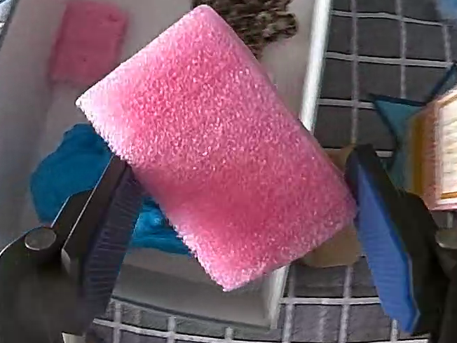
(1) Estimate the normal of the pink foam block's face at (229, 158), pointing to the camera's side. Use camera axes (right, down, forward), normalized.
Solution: x=-0.05, y=0.25, z=-0.97
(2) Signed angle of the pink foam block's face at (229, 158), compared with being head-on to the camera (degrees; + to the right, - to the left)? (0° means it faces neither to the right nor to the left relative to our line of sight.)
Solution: -3
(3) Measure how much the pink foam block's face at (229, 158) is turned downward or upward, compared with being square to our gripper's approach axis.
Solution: 17 degrees upward
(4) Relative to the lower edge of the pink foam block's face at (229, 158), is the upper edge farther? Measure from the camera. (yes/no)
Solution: No
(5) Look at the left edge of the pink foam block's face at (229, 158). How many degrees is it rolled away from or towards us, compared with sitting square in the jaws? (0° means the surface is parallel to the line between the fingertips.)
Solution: 1 degree away from us
